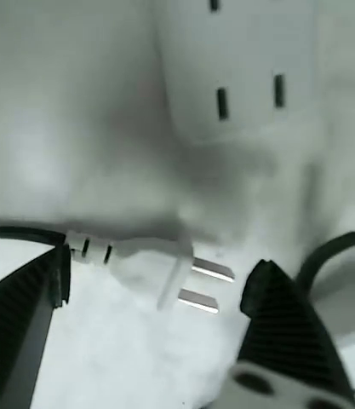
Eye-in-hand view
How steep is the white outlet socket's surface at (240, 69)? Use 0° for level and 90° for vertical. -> 1 deg
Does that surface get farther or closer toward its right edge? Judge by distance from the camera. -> Farther
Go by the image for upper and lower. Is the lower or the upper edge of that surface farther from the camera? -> Lower
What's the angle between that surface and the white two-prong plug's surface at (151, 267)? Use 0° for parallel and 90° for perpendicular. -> 1 deg
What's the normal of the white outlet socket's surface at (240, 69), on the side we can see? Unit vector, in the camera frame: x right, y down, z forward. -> x=0.31, y=0.49, z=-0.82
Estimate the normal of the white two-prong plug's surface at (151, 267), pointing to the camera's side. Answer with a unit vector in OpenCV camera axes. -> x=0.31, y=0.47, z=-0.82
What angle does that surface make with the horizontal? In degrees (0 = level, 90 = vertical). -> 1 deg
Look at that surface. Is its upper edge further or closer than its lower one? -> Closer
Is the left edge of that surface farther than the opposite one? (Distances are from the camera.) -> No
